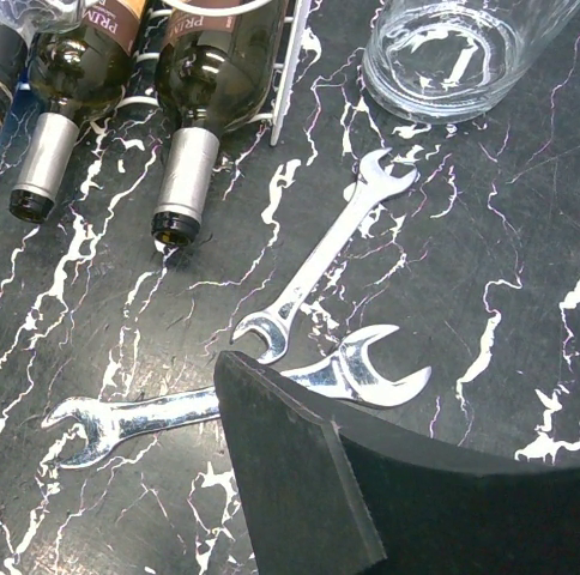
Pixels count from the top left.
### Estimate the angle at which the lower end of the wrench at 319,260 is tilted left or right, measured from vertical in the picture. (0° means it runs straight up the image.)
37° left

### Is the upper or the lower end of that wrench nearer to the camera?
Lower

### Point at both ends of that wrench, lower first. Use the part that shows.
248,355 and 398,154

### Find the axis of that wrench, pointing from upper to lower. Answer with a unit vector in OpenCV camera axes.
x=-0.53, y=0.76, z=-0.37

